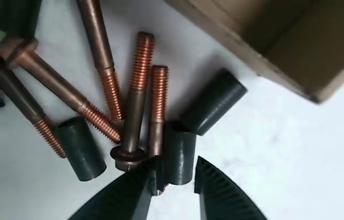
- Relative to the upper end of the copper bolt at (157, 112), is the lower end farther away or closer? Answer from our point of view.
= Farther away
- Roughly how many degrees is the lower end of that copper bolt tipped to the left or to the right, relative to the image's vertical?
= To the left by 4°
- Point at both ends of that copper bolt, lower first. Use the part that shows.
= (154, 158) and (160, 65)
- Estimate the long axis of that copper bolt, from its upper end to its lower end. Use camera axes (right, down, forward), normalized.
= [-0.08, 0.96, 0.26]
